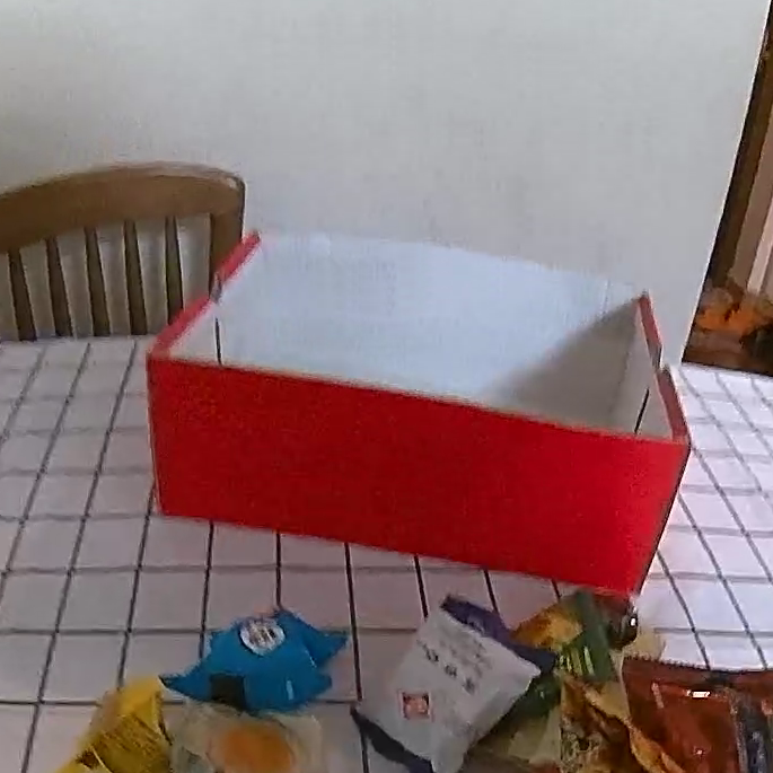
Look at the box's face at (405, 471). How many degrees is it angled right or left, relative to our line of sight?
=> left by 12°
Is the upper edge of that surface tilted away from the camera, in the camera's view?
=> nope
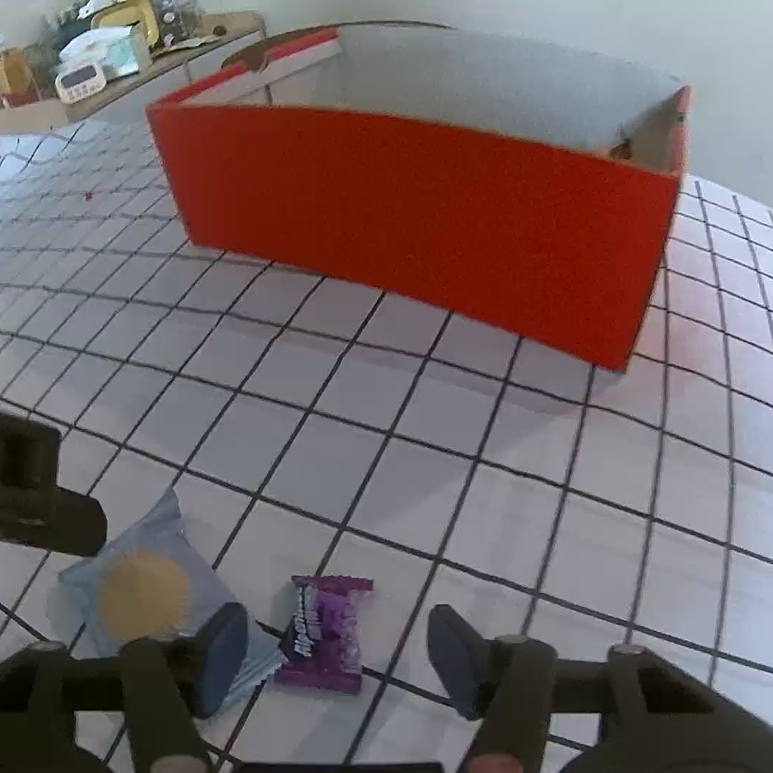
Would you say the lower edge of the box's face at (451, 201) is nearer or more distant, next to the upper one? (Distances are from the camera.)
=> more distant
